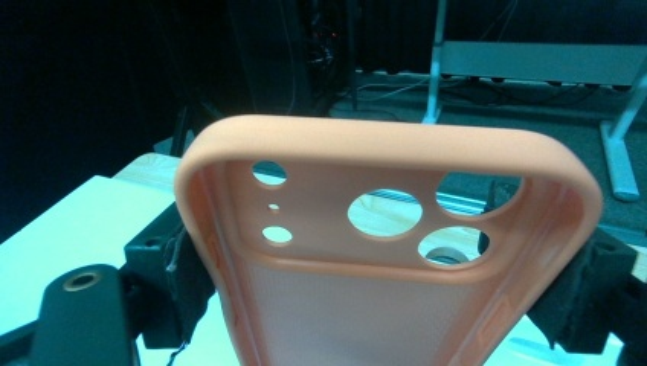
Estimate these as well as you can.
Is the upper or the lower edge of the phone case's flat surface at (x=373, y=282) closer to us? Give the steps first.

Normal (right, down, forward): x=-0.09, y=0.57, z=-0.82
Result: the upper edge

